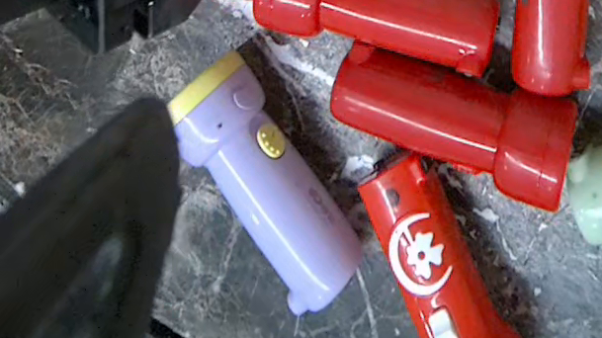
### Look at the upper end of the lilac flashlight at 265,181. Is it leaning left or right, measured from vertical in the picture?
Left.

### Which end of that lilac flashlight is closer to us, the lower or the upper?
The upper end.

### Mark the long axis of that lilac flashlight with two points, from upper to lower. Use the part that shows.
194,79 and 341,291

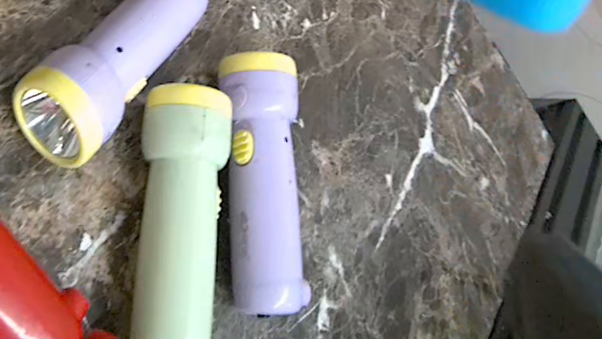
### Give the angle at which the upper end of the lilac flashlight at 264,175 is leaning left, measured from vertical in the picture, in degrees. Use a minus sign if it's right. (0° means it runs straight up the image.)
1

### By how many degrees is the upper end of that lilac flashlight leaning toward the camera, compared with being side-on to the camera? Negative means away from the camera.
-4

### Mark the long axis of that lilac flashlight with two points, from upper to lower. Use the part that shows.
262,52 and 266,315

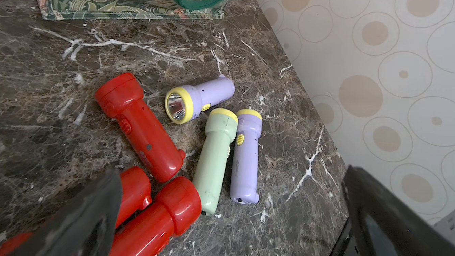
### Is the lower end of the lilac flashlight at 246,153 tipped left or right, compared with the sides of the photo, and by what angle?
Left by 5 degrees.

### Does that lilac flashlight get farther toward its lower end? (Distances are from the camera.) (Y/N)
N

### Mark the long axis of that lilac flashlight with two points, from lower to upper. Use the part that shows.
242,203 and 250,109

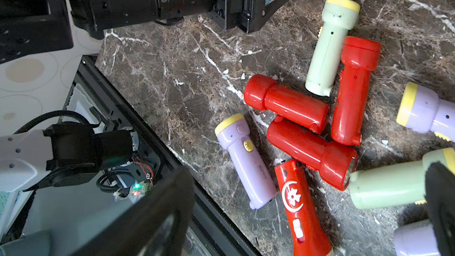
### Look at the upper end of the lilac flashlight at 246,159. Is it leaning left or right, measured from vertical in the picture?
Left.

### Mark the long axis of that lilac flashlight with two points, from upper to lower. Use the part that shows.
227,118 and 267,202

